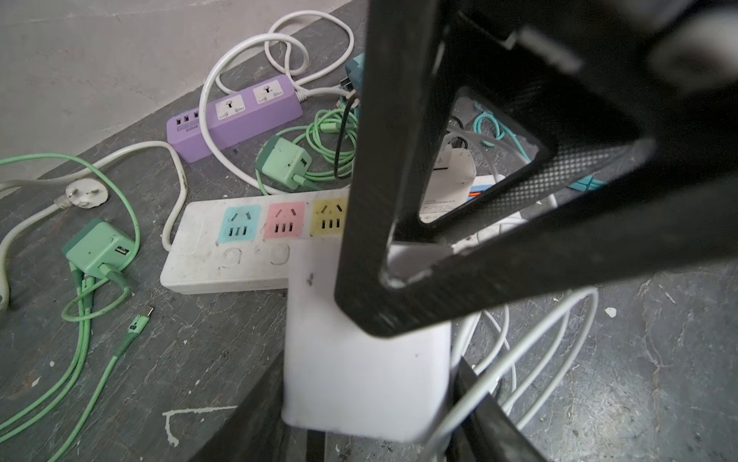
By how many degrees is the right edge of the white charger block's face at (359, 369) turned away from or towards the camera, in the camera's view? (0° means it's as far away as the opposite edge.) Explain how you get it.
Normal (right, down, forward): [-0.10, -0.02, -0.99]
Result: 8 deg towards

